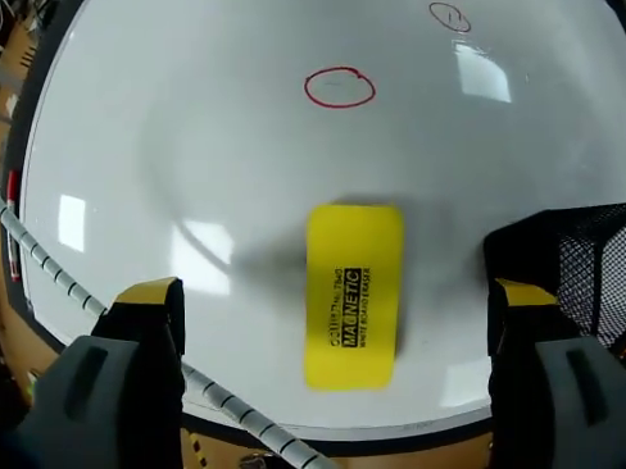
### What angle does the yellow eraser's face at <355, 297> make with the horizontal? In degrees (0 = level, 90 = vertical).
2 deg

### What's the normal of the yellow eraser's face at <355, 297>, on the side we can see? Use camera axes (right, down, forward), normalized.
(-0.09, 0.05, -0.99)

